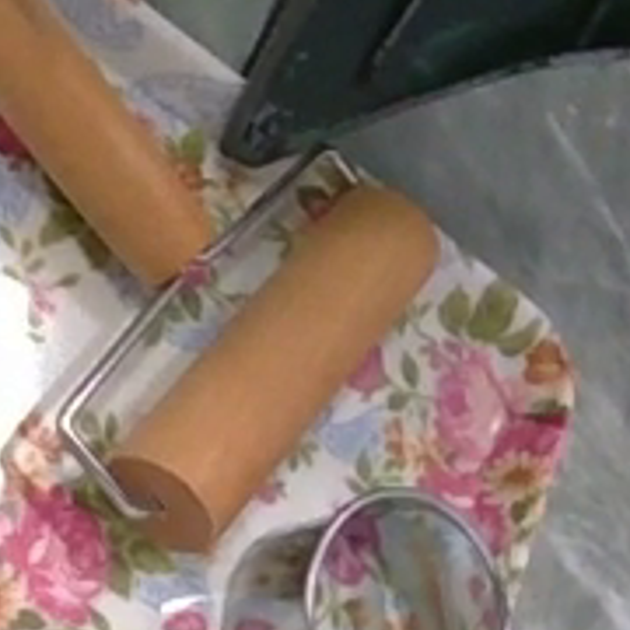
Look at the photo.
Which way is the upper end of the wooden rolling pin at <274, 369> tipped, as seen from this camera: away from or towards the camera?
Away.

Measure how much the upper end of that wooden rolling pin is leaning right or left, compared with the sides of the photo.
Right by 39°.

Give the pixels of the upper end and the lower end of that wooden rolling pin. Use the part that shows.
<410, 201> and <144, 529>

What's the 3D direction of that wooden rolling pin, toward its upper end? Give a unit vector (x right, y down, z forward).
(0.47, -0.59, 0.65)

